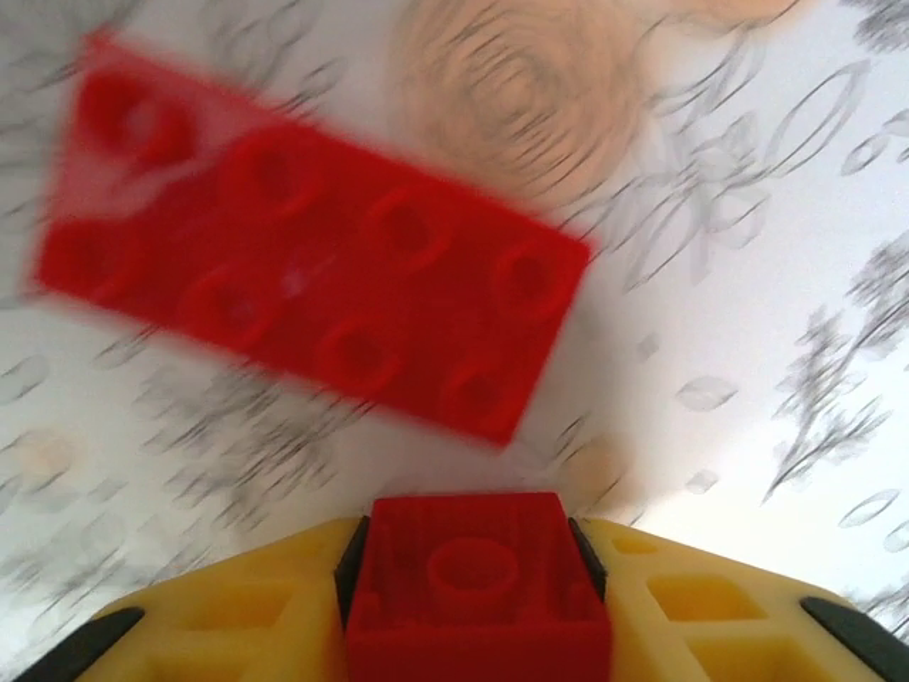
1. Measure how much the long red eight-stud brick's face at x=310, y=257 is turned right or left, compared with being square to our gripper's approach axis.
Right by 4 degrees
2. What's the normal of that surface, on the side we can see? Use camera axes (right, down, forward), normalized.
(0.06, 0.26, -0.96)
